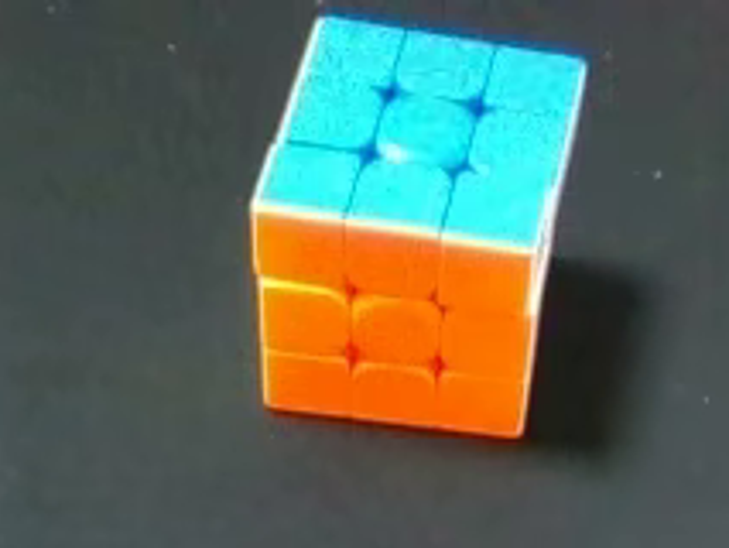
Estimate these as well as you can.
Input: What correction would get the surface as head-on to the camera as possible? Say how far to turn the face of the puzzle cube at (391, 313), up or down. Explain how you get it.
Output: Normal (right, down, forward): (-0.15, 0.73, -0.66)
Result: Turn it up by 49°.
